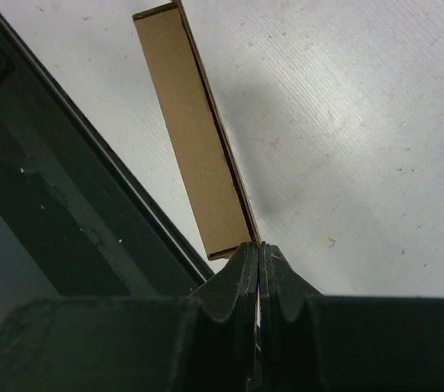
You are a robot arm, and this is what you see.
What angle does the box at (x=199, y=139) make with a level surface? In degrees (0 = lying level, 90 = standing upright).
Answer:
1°.
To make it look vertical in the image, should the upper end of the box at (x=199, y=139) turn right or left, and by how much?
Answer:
Turn it 18° right.
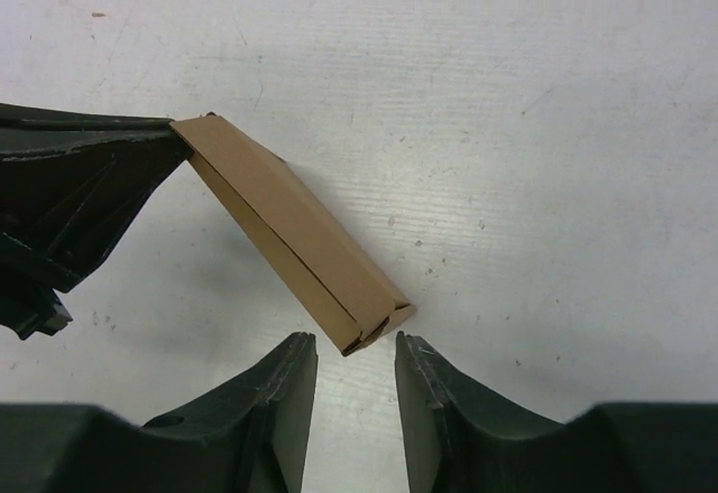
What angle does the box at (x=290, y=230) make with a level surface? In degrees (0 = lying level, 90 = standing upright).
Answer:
1°.
